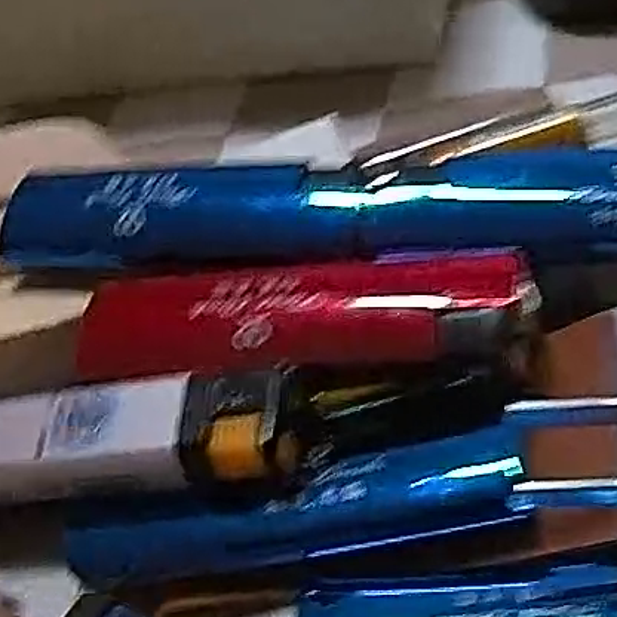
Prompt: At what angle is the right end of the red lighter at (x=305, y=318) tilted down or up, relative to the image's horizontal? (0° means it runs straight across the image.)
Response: 4 deg up

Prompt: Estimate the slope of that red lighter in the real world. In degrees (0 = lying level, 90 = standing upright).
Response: 2 deg

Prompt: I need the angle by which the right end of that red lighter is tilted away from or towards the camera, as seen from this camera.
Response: 19 deg towards

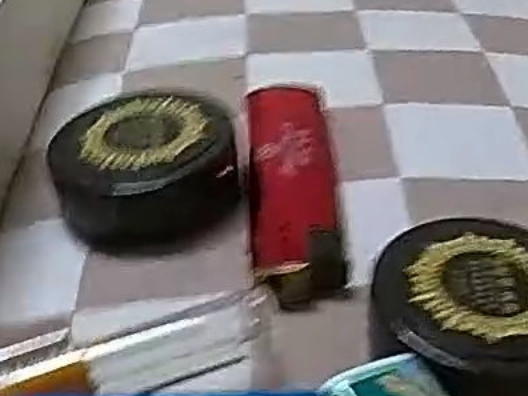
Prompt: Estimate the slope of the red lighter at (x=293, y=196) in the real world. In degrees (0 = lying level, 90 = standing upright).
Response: 6 deg

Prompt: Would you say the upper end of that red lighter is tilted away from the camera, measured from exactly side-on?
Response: Yep

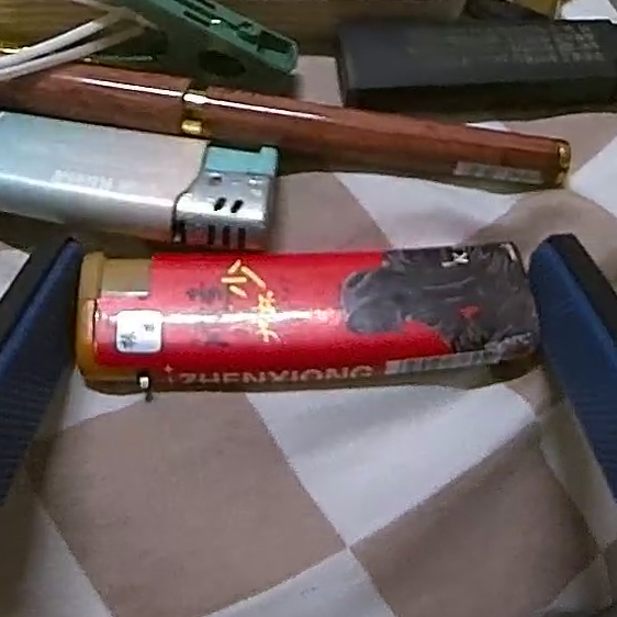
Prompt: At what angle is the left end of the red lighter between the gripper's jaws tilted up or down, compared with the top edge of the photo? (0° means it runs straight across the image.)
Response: 3 deg down

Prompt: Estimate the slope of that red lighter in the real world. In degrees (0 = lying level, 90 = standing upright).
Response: 5 deg

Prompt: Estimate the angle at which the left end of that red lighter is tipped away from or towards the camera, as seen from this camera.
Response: 4 deg towards

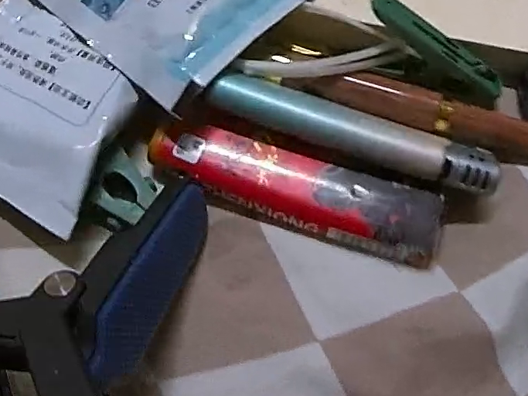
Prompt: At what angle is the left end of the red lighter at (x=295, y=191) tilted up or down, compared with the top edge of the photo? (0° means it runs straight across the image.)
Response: 20 deg up

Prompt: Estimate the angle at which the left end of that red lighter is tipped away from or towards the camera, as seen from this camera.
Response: 2 deg away

